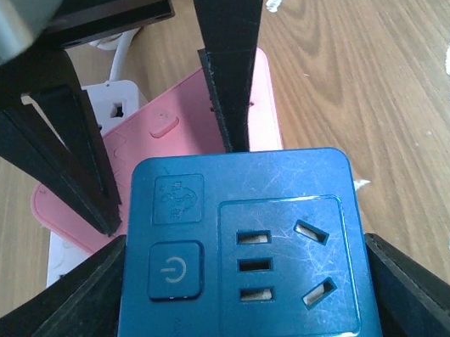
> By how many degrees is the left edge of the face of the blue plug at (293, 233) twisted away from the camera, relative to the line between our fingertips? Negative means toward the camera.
0
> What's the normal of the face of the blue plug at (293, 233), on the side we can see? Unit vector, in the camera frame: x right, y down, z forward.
(-0.08, -0.31, -0.95)
